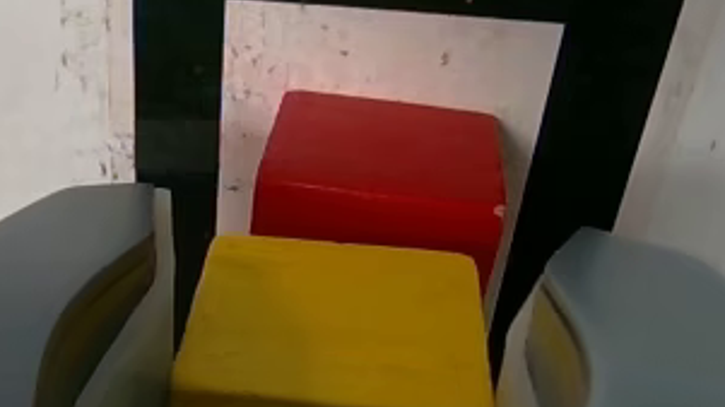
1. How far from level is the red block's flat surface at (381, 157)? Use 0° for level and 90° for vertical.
89°
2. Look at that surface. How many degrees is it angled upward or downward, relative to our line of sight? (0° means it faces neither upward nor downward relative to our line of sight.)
65° up
